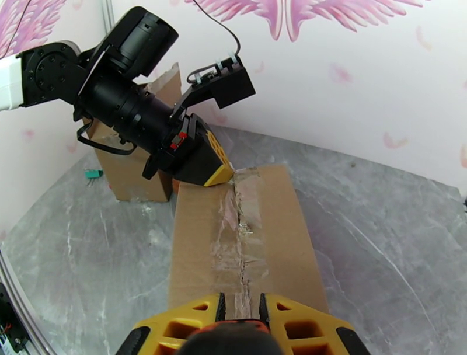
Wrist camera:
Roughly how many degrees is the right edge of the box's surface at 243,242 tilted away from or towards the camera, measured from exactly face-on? 6 degrees towards the camera.
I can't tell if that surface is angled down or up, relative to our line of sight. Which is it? Up.
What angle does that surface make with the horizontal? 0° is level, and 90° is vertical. 3 degrees.
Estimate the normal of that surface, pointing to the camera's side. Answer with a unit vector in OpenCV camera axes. [-0.11, -0.73, -0.67]
